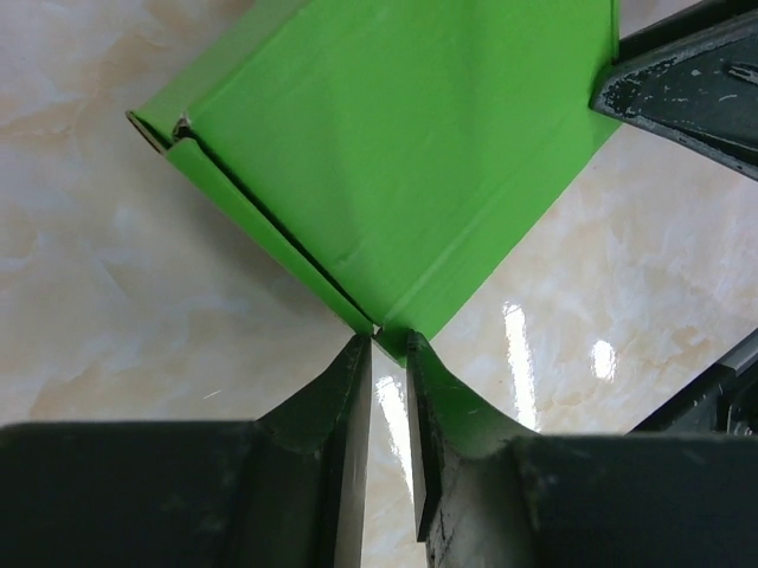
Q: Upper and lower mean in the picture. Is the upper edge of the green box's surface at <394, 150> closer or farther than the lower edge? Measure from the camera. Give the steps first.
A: Normal (right, down, forward): x=0.57, y=0.39, z=-0.73
Result: Closer.
